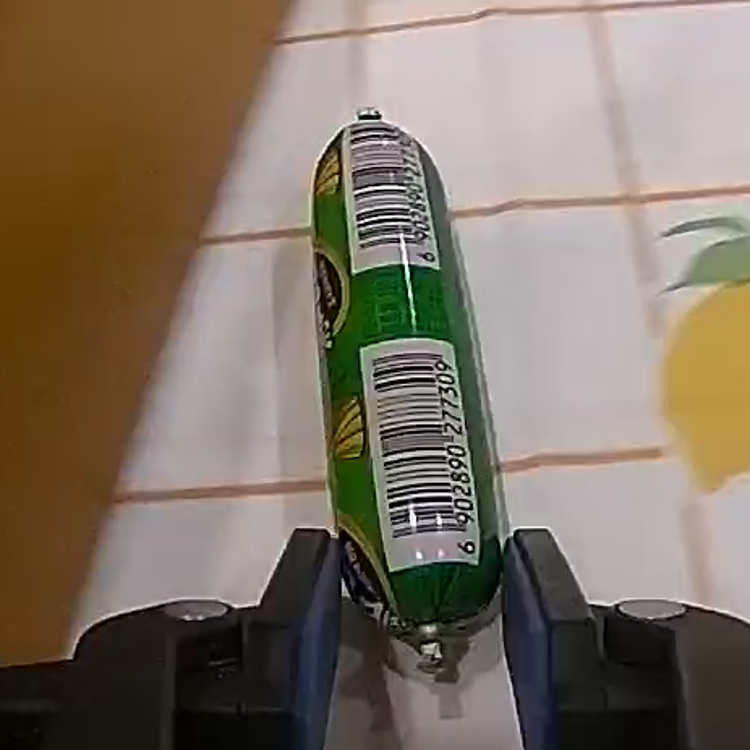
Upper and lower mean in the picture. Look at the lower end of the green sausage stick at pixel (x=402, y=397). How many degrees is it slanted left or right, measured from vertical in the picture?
8 degrees right
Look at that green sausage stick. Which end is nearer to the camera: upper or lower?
the lower end
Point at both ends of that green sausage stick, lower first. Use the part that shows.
(x=444, y=682) and (x=362, y=110)
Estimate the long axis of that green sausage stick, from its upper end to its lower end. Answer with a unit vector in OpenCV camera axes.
[0.11, 0.86, -0.49]
